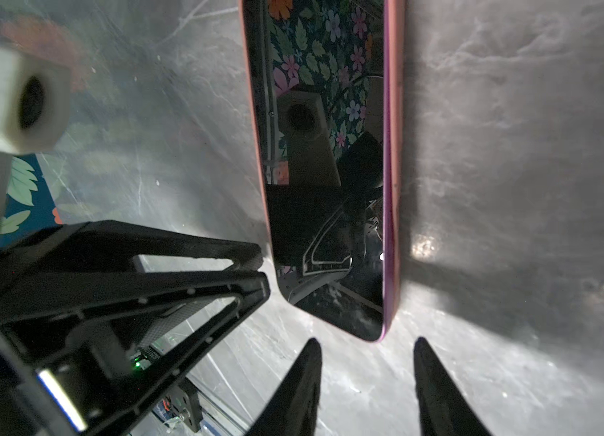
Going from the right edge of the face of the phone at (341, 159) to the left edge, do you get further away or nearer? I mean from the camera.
further away
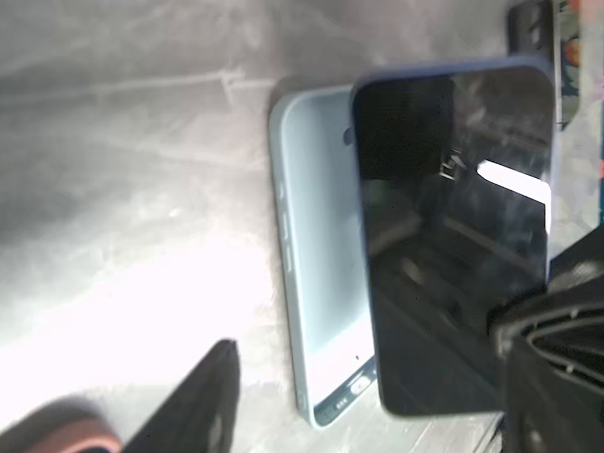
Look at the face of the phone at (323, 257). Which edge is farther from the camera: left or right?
right
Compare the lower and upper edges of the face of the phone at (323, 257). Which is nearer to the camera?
upper
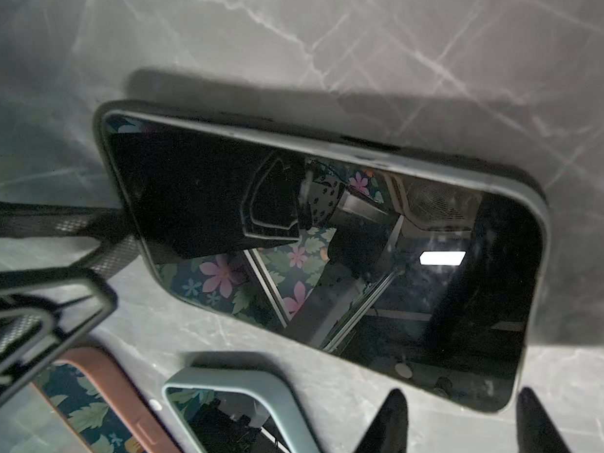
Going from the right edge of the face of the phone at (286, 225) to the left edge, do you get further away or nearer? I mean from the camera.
further away
